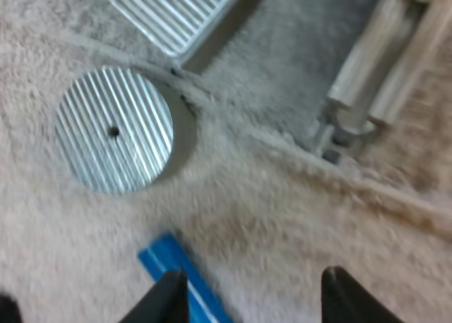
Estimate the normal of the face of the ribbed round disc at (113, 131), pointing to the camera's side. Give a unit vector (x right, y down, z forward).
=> (-0.21, 0.10, -0.97)
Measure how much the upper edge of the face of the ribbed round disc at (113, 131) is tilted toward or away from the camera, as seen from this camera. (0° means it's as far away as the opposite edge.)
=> 2 degrees toward
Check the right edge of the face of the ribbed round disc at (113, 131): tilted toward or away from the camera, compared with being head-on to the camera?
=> toward
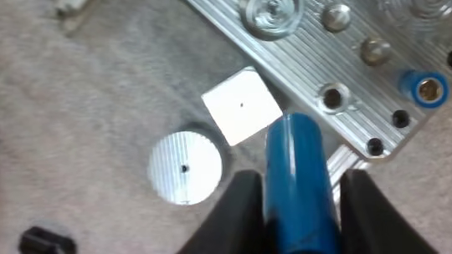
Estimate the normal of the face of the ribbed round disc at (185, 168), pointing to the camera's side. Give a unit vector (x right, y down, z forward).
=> (-0.22, 0.11, -0.97)
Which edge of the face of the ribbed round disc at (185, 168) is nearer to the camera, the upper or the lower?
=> upper
